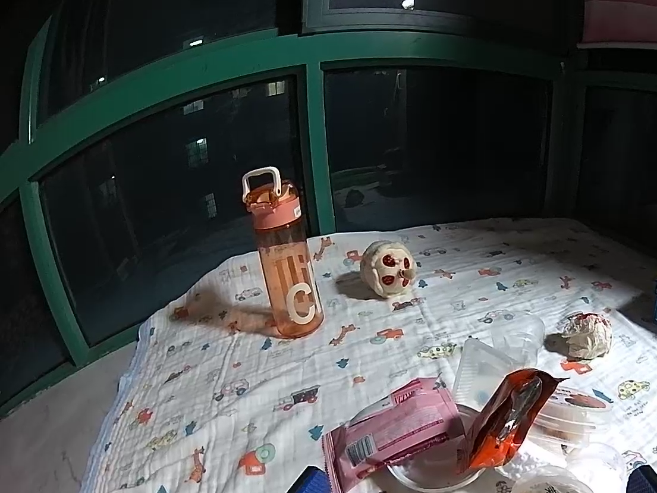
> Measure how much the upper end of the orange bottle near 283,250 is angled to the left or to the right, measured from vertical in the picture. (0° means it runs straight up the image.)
Left by 13°
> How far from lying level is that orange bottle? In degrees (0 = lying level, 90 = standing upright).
89°
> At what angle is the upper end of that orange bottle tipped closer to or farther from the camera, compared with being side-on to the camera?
Closer by 16°
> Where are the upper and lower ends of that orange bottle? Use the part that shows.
266,165 and 306,334
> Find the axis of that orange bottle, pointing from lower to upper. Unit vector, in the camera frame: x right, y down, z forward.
[-0.21, -0.94, -0.28]
